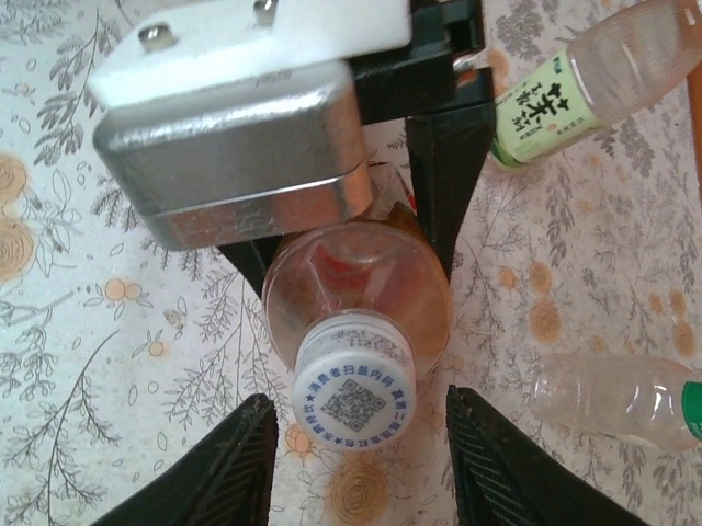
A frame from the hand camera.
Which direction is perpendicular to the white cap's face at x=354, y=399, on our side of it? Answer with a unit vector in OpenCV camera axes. [0.00, 0.35, -0.94]
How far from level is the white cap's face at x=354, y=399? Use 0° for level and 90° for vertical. 39°
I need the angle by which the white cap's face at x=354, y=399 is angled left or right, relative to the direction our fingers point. 0°
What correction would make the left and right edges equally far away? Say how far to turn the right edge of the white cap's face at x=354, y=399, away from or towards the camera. 0°
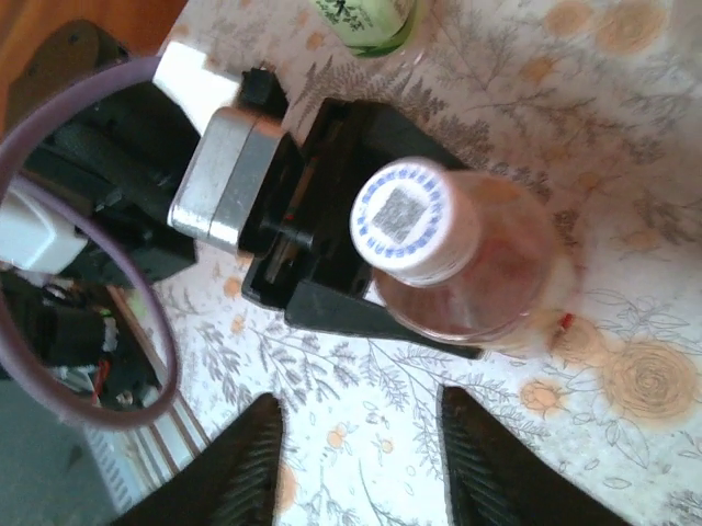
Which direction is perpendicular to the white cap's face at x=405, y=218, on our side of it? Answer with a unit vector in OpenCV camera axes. [-0.46, -0.18, -0.87]
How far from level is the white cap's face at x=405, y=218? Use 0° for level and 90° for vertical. 4°
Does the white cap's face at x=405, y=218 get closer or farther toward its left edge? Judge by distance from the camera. farther
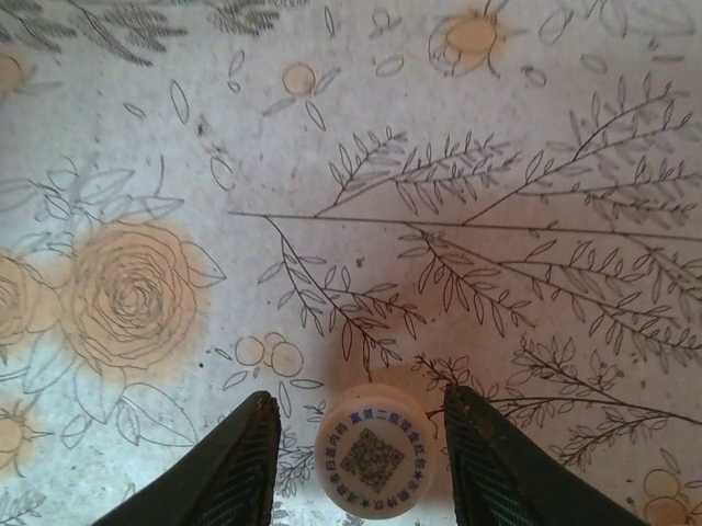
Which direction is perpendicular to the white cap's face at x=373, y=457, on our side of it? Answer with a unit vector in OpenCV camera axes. [-0.07, 0.04, -1.00]
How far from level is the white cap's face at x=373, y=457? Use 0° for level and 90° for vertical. 5°
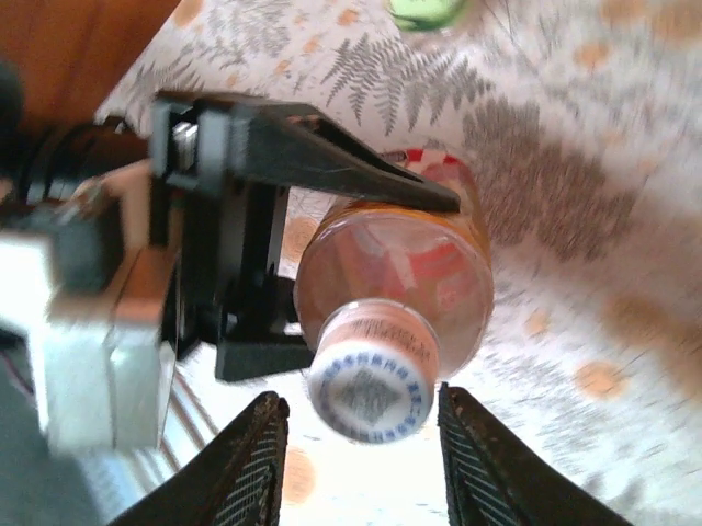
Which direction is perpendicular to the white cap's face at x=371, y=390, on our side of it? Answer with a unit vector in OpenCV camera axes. [-0.19, 0.31, -0.93]
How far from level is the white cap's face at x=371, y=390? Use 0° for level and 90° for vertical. 36°
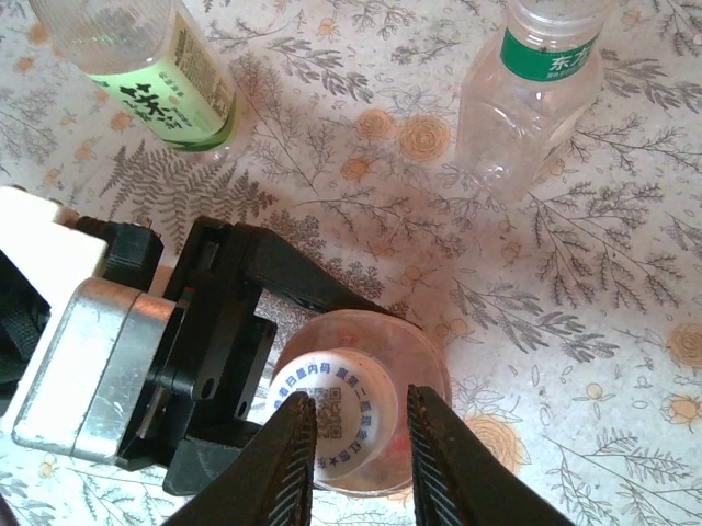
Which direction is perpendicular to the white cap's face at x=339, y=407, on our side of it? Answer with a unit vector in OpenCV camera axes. [-0.12, -0.21, -0.97]
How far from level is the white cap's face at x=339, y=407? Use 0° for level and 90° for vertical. 4°
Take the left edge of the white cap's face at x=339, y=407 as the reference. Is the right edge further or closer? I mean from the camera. closer
